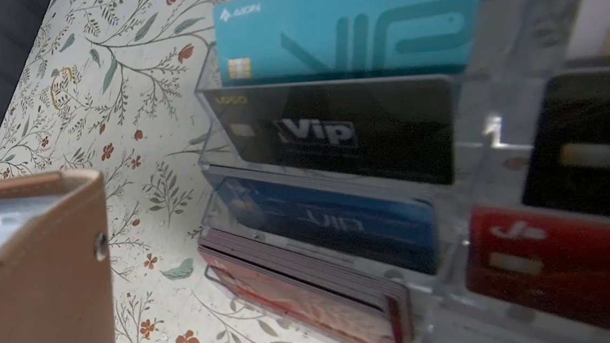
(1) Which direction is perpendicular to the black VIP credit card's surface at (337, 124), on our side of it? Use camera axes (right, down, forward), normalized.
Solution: x=-0.38, y=0.79, z=-0.48
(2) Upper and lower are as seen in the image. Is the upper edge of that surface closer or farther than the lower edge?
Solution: Closer.
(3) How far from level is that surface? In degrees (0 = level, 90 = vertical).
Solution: 78 degrees.
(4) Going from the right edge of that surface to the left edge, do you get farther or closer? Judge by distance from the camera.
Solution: Farther.
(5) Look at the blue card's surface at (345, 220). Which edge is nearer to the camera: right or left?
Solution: The right edge.
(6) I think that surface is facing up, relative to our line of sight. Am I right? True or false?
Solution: False.
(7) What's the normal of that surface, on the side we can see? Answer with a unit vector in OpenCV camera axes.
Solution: x=-0.37, y=0.79, z=-0.48
